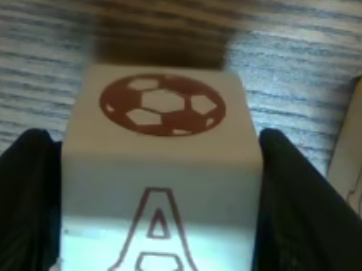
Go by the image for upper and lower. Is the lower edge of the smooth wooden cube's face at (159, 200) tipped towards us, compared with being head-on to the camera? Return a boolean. false
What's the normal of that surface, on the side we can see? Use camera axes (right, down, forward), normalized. [0.02, 0.41, -0.91]
